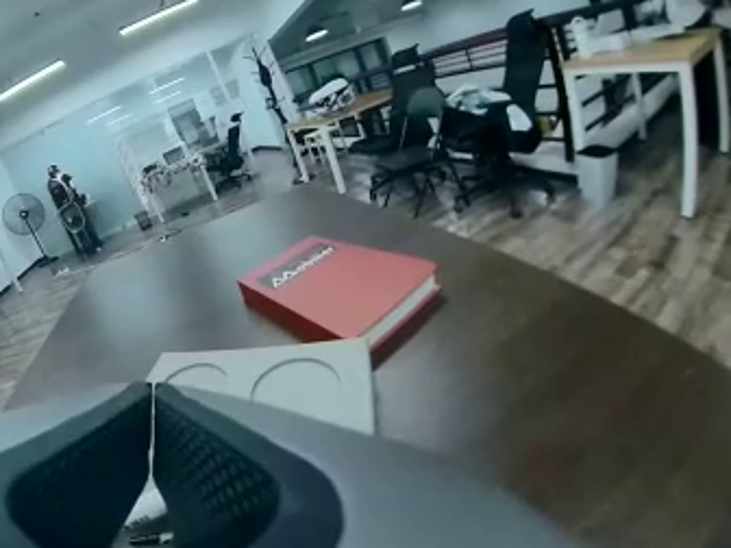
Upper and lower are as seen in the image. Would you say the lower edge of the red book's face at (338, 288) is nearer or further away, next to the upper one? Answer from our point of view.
nearer
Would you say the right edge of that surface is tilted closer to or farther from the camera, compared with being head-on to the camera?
closer
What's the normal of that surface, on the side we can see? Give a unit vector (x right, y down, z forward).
x=-0.15, y=-0.85, z=-0.50
